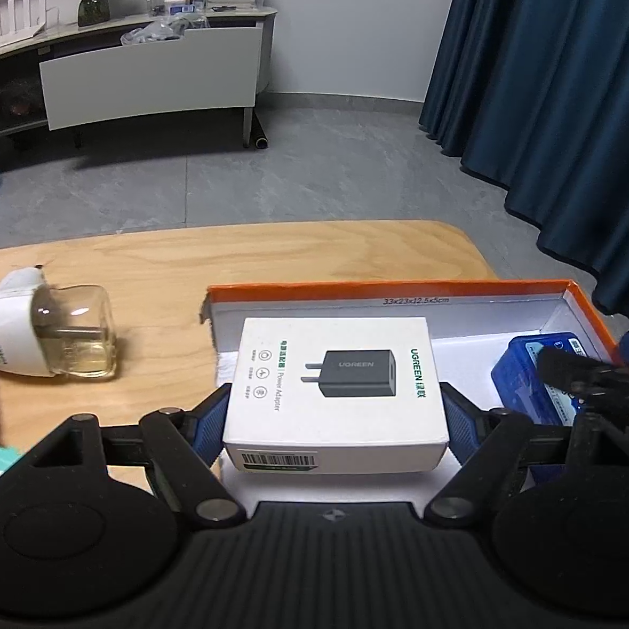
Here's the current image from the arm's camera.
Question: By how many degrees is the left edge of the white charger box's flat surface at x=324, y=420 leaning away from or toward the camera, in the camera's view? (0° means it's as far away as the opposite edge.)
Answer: 2 deg away

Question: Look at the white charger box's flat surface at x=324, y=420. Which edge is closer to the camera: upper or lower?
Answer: lower

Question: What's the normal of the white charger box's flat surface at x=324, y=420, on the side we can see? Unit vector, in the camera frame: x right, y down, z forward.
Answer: [-0.05, -0.69, -0.72]

